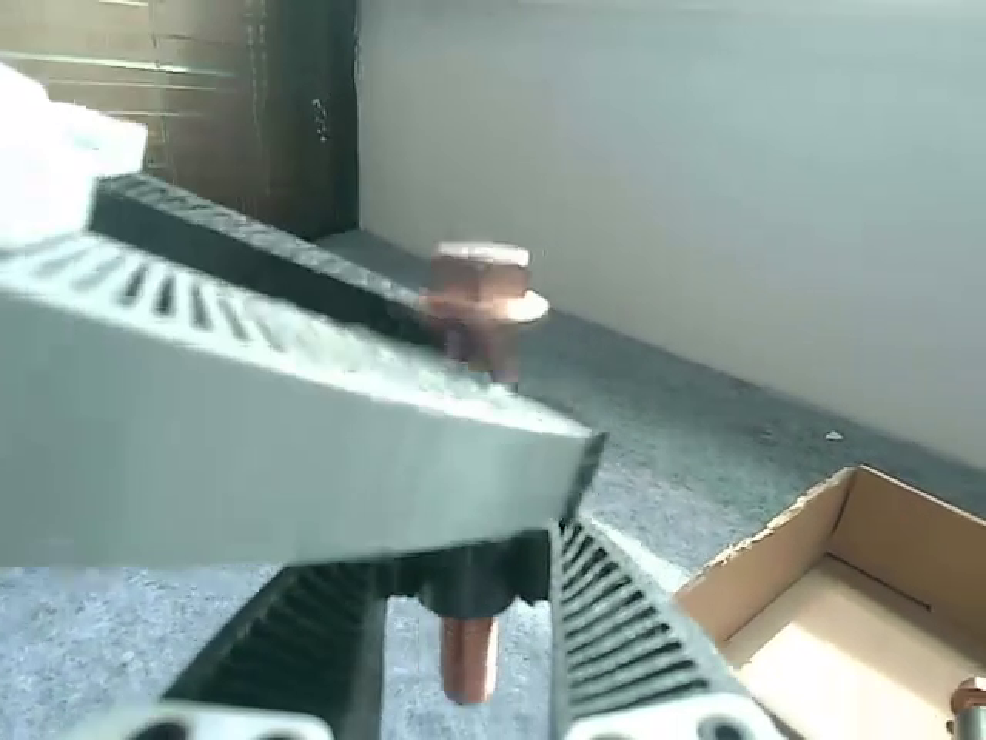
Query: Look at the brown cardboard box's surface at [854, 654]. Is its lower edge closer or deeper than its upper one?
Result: Closer
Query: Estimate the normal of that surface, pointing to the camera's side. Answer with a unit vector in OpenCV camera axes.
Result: [0.05, -0.89, -0.45]
